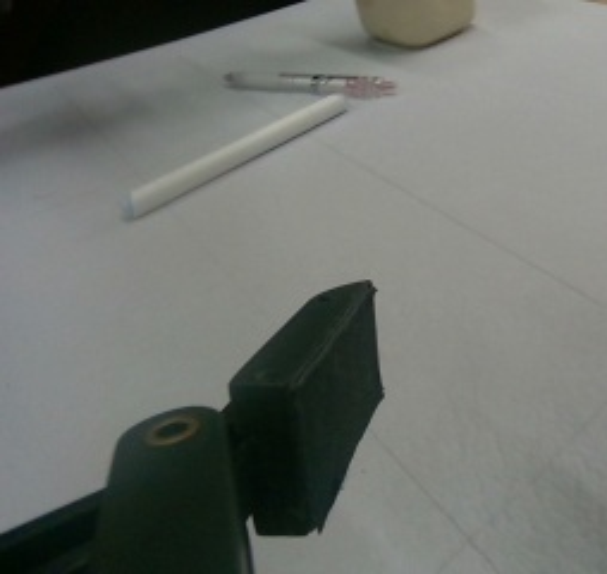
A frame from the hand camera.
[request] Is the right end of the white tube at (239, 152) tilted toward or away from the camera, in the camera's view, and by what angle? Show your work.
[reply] Ends: right (344, 100); left (120, 210)
Axis, left to right (right, down, forward): x=0.78, y=-0.57, z=0.26
Result: 18 deg away from the camera.
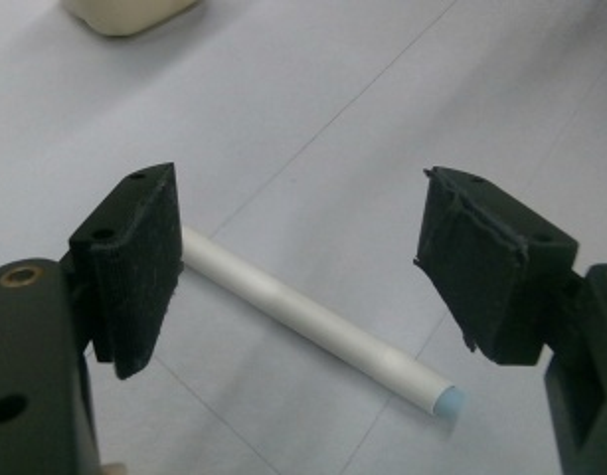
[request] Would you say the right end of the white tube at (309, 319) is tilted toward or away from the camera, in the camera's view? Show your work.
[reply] Ends: right (459, 406); left (176, 241)
Axis, left to right (right, down, forward): x=0.86, y=0.45, z=-0.24
Result: Toward the camera.
